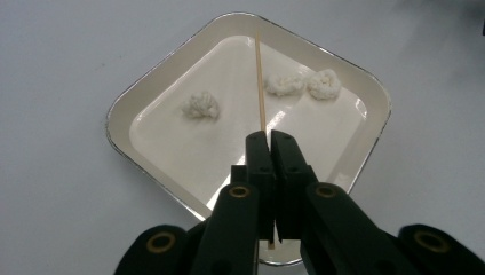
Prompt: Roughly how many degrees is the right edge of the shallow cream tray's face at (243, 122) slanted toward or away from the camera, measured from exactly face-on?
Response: 3° away.

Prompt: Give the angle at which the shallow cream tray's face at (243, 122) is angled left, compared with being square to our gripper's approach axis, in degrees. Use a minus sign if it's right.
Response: -3

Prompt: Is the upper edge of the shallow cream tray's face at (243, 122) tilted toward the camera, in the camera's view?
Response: No.

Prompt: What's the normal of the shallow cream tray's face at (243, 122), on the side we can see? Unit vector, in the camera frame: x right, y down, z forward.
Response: x=0.04, y=-0.45, z=-0.89

